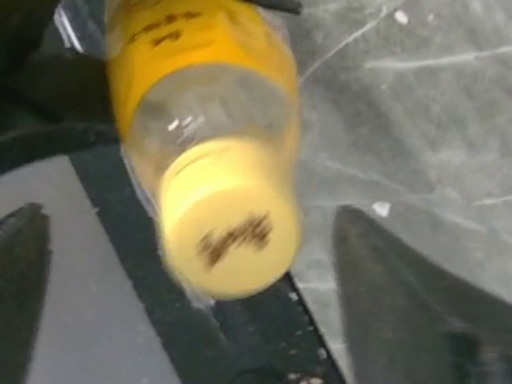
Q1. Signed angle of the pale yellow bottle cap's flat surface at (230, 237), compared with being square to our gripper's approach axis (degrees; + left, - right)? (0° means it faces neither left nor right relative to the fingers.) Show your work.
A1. Normal (right, down, forward): (0.10, 0.39, -0.92)
Fingers: (-0.03, -0.82, 0.57)
Result: -4

